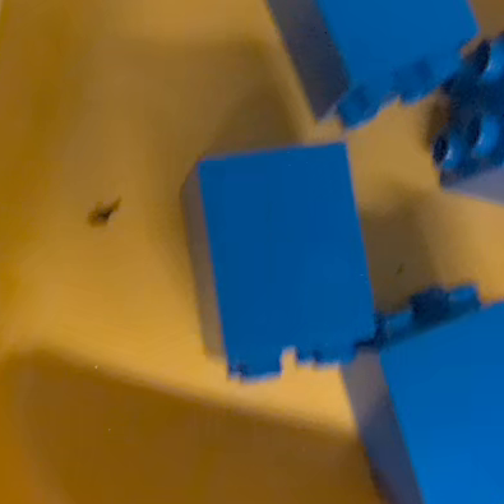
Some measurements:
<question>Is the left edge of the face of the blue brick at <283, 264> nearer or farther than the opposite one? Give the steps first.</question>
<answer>Normal (right, down, forward): (0.14, -0.06, -0.99)
Result: nearer</answer>
